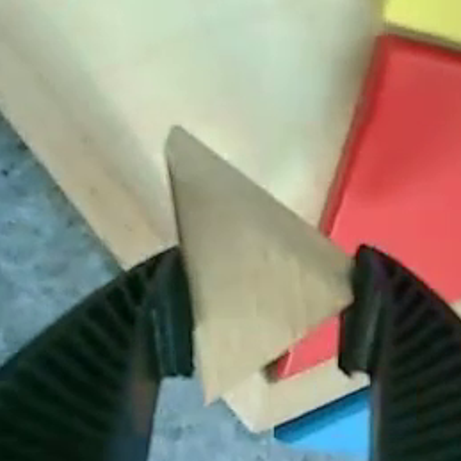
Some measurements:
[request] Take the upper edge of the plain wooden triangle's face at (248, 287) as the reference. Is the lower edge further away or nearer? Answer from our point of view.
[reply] further away
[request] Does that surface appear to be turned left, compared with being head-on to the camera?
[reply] yes
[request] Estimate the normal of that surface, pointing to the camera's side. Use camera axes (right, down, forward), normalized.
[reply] (-0.20, 0.32, -0.92)
